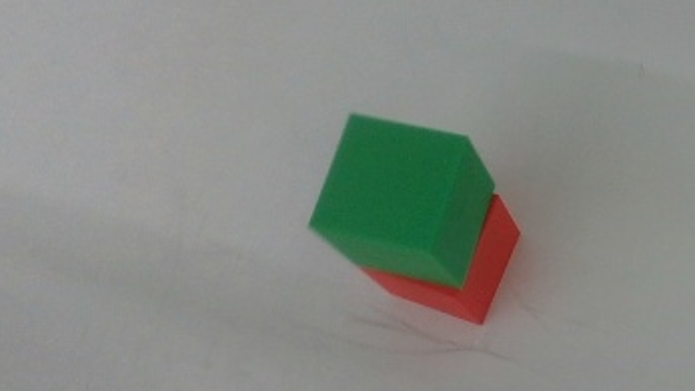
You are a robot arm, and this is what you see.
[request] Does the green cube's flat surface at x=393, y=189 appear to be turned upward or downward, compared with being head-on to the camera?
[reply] upward
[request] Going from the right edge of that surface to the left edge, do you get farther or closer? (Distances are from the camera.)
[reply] farther
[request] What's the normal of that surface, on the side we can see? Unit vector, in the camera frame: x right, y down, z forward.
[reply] x=-0.35, y=-0.32, z=-0.88
